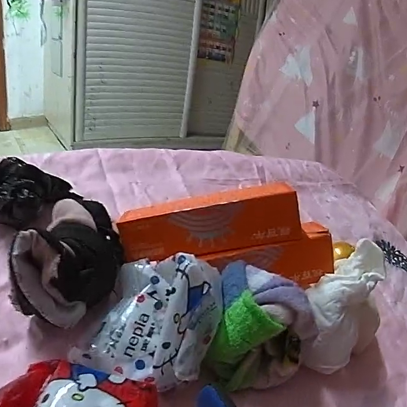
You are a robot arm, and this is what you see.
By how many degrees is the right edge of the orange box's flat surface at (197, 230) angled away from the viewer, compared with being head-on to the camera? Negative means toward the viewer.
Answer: -2
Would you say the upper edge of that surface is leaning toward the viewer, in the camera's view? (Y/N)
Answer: Y
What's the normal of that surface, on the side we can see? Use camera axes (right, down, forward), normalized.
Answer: (-0.01, 0.17, -0.99)
